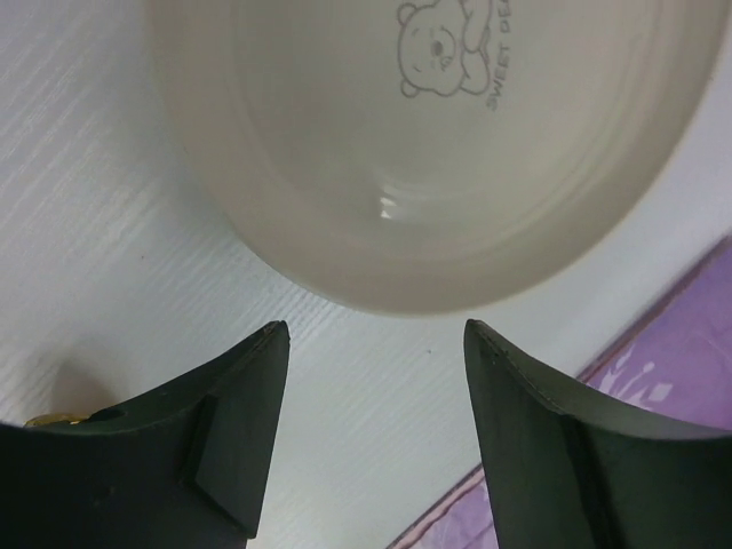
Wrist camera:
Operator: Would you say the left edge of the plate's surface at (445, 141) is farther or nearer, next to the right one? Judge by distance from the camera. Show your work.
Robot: Normal (right, down, forward): (0.26, 0.42, -0.87)
Result: nearer
